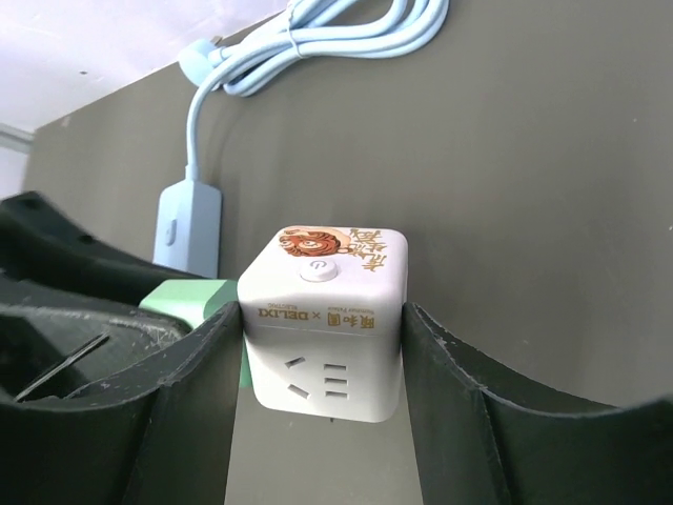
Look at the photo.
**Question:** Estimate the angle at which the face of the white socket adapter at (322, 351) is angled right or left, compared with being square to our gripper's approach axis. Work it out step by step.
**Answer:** Normal (right, down, forward): [-0.20, 0.50, -0.84]
Fingers: [0.00, -0.76, 0.65]
Result: left by 12 deg

